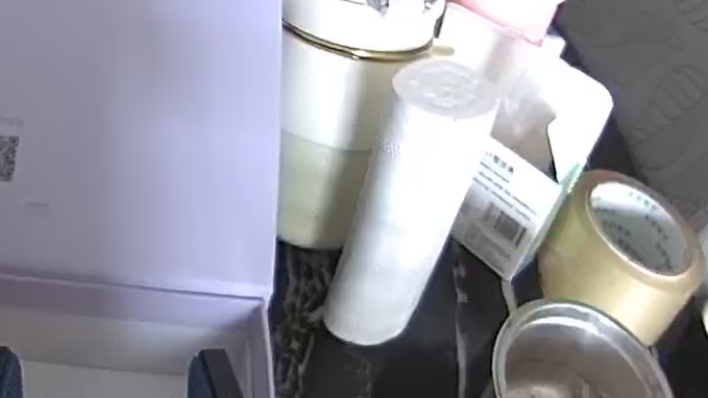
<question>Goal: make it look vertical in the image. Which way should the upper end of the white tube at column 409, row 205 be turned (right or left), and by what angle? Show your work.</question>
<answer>Ends: upper column 453, row 61; lower column 355, row 345
Result: Turn it left by 19°.</answer>
